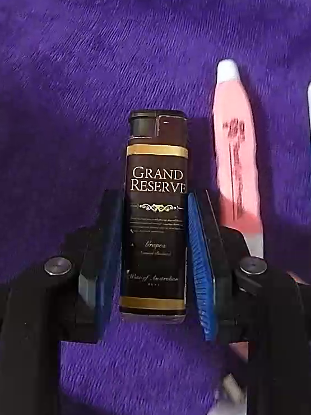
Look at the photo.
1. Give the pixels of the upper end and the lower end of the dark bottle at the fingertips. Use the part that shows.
x=159, y=110 and x=150, y=321
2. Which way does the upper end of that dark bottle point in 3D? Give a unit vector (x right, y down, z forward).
(0.04, -0.99, 0.12)
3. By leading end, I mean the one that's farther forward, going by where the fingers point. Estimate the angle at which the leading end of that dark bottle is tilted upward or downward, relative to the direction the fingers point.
Upward by 52°
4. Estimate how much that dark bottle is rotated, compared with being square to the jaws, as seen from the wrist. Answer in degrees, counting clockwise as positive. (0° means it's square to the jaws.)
3
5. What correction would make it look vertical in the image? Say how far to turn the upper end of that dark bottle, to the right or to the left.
Turn it to the left by 2°
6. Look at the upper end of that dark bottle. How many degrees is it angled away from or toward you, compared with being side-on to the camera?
Away from me by 6°
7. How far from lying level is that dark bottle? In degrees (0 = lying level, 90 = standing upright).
3°
